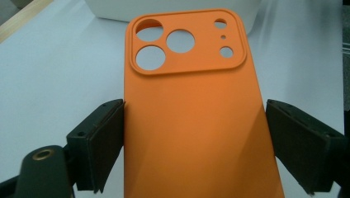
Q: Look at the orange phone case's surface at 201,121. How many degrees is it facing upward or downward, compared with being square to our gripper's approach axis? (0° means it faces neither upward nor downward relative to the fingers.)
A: up by 35°
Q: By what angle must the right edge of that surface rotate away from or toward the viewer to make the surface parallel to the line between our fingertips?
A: turn it away from the viewer by 1°
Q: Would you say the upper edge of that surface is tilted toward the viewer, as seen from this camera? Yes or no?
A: no
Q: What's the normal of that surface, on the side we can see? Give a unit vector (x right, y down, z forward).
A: [-0.02, -0.30, -0.95]
